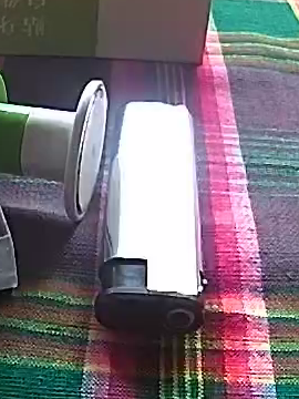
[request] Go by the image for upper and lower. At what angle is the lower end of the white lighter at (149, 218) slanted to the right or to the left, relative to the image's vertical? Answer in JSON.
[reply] {"direction": "left", "degrees": 1}
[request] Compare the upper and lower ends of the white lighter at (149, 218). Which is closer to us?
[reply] The lower end.
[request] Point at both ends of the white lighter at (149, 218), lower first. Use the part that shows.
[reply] (147, 335) and (150, 102)
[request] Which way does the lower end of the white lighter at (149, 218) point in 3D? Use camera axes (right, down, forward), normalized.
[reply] x=-0.01, y=0.65, z=-0.76
